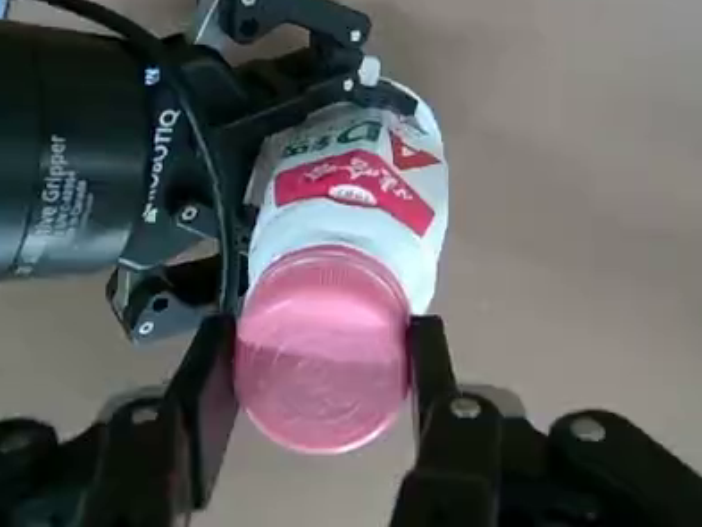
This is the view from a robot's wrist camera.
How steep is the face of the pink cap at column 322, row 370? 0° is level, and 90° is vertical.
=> 14 degrees.
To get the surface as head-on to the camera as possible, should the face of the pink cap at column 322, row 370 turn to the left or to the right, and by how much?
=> Turn it 2 degrees right.
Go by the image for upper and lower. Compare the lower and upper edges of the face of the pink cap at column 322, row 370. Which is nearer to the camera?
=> Upper.
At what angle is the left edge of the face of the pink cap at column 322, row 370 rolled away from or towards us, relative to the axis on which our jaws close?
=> 1 degree towards.
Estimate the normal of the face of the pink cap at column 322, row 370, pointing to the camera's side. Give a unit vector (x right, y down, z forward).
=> x=0.00, y=0.18, z=-0.98
